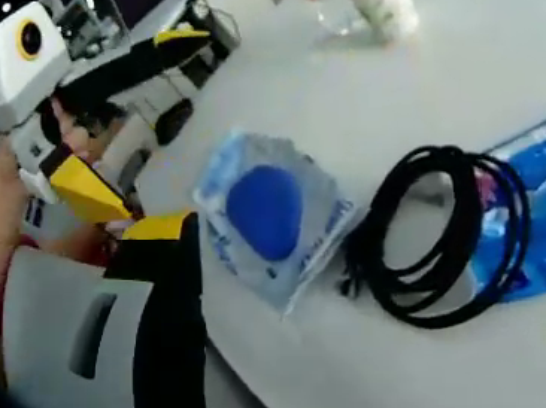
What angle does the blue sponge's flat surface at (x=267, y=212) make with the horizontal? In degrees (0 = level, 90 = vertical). 6 deg
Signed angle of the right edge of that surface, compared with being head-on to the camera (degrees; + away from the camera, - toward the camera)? -47
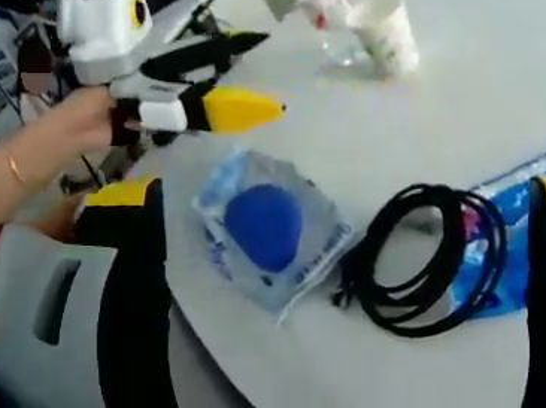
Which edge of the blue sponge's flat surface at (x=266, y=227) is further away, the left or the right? Left
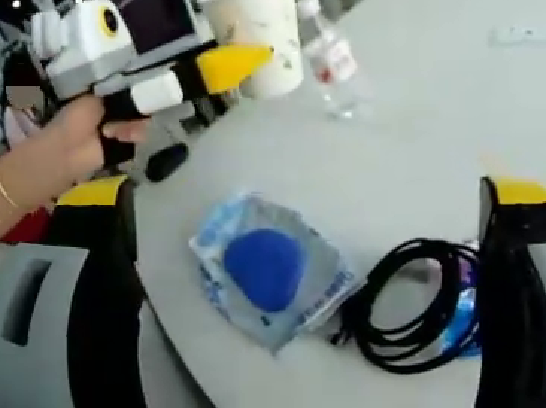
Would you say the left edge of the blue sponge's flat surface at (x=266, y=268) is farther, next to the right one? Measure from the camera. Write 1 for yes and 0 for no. 1
